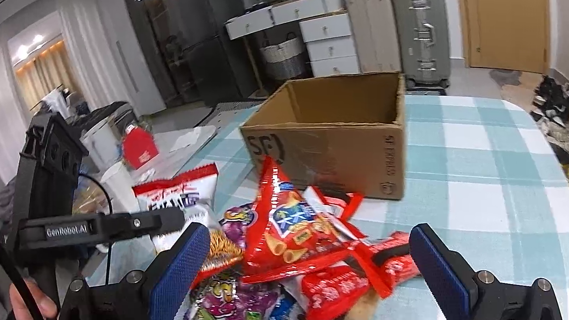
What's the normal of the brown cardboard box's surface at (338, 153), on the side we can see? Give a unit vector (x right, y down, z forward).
(-0.45, 0.60, -0.66)
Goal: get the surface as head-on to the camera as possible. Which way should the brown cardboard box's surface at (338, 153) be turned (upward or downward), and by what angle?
turn it up by 38°
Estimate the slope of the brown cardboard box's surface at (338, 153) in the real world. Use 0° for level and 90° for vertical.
89°
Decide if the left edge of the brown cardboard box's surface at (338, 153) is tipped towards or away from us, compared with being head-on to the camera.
away
